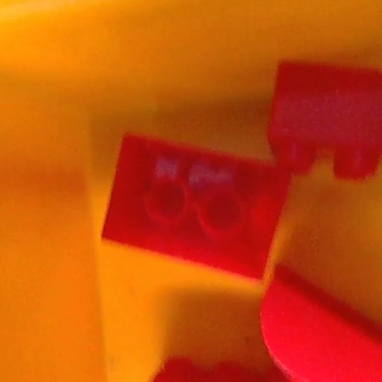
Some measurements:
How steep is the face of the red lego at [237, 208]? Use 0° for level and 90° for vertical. 6 degrees
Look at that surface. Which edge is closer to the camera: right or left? right
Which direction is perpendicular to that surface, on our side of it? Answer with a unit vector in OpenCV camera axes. [-0.29, 0.01, -0.96]
